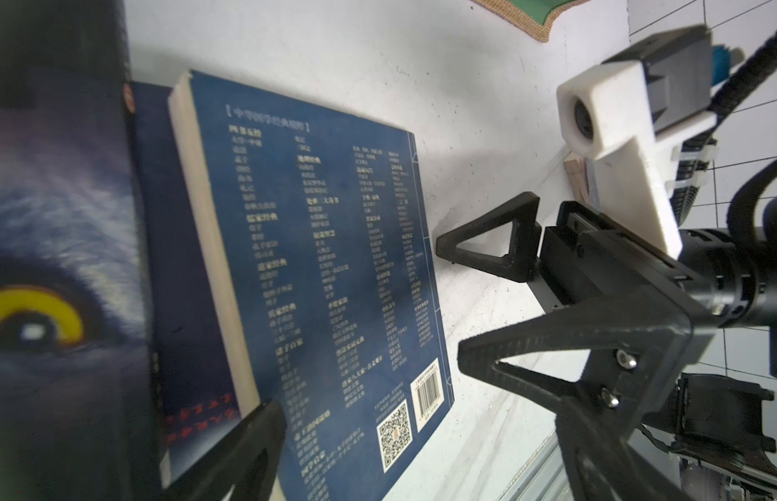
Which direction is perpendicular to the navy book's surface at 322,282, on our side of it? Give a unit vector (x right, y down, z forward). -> [0.70, -0.07, -0.71]
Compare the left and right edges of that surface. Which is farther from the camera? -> Right.
